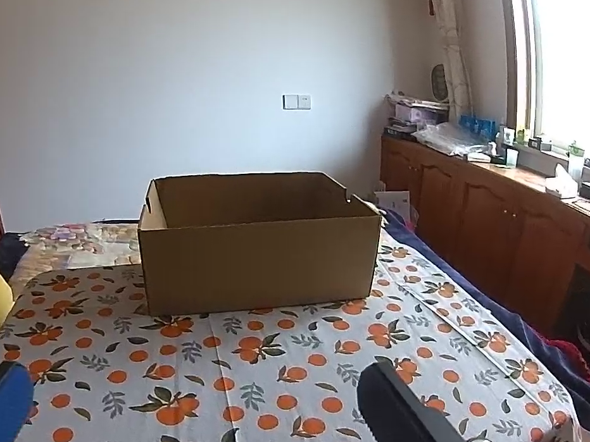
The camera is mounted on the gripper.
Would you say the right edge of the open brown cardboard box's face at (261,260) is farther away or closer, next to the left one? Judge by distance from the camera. farther away
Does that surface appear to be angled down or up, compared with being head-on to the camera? down
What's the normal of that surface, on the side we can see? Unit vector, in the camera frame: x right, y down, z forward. (0.28, 0.40, -0.88)
